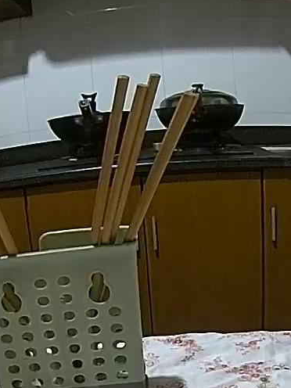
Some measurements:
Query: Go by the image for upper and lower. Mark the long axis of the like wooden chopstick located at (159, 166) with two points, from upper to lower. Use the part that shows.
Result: (192, 92) and (128, 242)
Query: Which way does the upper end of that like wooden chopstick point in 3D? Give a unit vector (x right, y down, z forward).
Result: (0.33, -0.81, -0.48)
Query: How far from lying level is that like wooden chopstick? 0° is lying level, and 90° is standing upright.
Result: 57 deg.
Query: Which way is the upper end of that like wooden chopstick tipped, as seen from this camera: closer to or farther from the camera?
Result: Closer to the camera.
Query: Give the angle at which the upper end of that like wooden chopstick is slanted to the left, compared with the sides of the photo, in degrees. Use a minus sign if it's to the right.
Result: -23
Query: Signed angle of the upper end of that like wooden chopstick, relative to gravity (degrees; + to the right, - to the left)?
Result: 25
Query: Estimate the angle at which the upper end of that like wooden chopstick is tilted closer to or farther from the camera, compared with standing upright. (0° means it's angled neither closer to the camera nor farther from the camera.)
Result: Closer to the camera by 24 deg.
